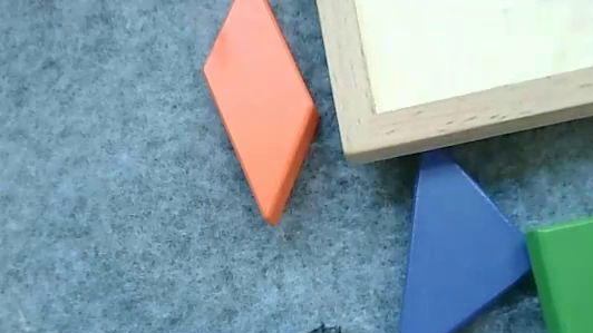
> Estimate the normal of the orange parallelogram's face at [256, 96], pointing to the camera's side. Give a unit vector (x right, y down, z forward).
[-0.49, -0.28, -0.82]
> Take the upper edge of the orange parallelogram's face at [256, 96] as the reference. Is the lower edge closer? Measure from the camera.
yes
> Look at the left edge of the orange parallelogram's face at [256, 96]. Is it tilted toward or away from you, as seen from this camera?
away
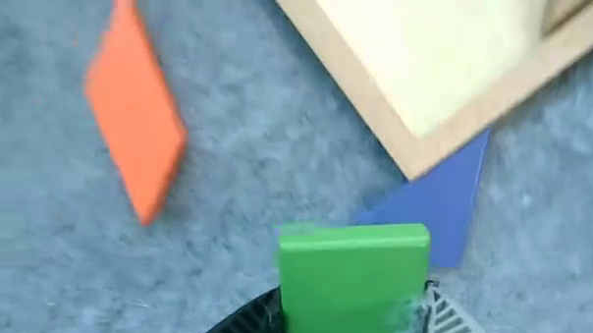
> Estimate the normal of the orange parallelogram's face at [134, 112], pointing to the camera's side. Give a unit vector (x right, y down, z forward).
[-0.16, 0.05, -0.99]
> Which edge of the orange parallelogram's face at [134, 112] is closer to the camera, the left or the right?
right
